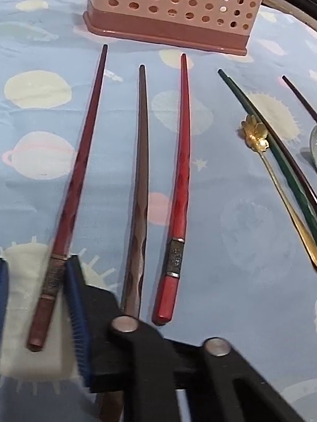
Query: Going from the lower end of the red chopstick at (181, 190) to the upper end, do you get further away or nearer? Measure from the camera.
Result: Further away.
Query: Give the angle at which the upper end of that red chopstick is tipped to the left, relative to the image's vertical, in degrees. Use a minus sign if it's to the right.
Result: -5
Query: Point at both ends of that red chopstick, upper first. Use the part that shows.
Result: (183, 53) and (160, 325)
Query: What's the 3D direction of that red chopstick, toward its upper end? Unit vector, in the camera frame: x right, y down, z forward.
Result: (0.12, -0.78, 0.61)
